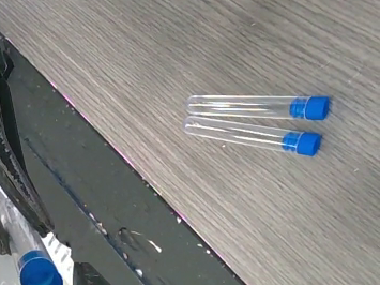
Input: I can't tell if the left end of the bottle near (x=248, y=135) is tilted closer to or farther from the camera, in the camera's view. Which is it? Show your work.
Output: Ends: left (x=184, y=124); right (x=319, y=146)
Axis, right to left (right, down, forward): [-0.81, -0.19, 0.55]
Result: Farther
